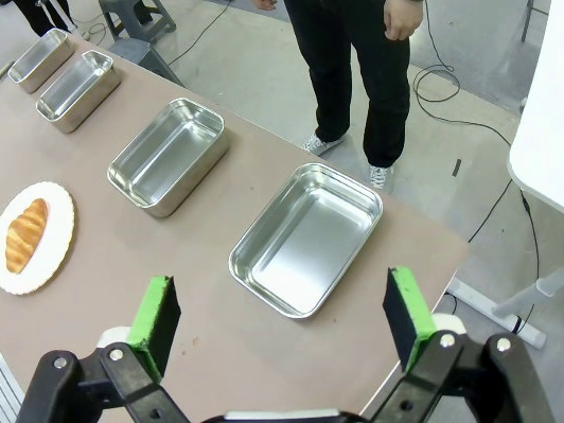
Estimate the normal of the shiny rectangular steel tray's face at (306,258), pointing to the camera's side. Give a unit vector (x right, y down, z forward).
x=-0.17, y=-0.42, z=-0.89
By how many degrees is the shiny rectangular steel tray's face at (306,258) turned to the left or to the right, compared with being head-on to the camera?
left by 7°
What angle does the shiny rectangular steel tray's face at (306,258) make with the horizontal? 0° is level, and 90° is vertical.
1°
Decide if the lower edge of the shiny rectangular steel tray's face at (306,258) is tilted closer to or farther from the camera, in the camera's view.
closer
